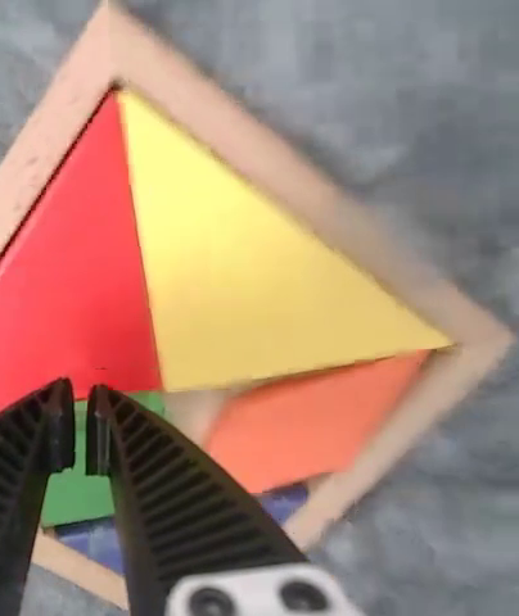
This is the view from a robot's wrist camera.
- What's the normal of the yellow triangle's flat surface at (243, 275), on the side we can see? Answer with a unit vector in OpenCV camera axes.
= x=0.27, y=0.32, z=-0.91
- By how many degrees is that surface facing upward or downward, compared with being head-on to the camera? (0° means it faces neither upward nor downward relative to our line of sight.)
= 16° downward
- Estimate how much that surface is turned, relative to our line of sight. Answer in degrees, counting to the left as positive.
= -15
